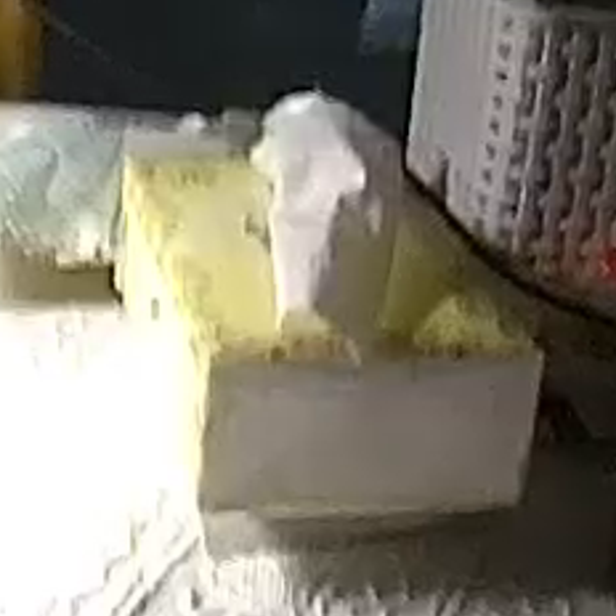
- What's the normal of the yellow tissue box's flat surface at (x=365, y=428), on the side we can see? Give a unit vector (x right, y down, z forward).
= [0.25, 0.46, -0.85]
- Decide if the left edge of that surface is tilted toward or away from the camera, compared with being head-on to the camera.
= toward
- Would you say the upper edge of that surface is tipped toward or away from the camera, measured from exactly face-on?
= toward
